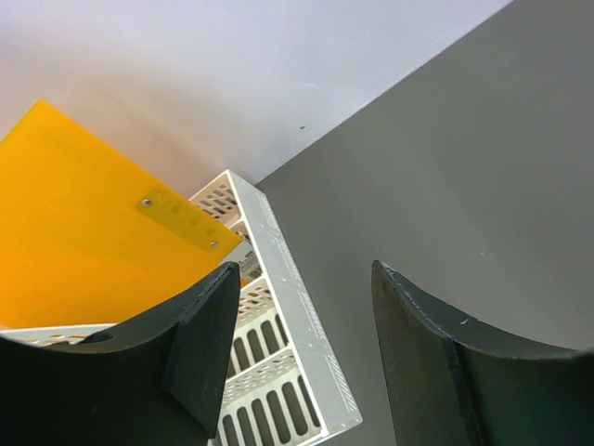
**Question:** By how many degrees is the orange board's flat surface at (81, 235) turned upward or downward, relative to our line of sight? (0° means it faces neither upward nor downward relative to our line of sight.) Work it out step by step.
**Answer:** Normal (right, down, forward): (0.27, 0.59, -0.76)
Result: downward by 39 degrees

